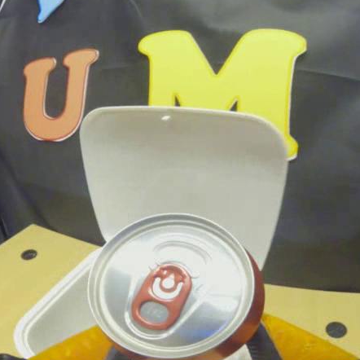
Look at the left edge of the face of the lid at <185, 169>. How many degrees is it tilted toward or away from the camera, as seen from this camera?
20° away
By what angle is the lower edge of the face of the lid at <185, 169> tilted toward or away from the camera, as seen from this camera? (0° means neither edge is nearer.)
23° away
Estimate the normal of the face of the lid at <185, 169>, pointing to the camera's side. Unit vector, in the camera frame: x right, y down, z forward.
[-0.33, 0.41, -0.85]
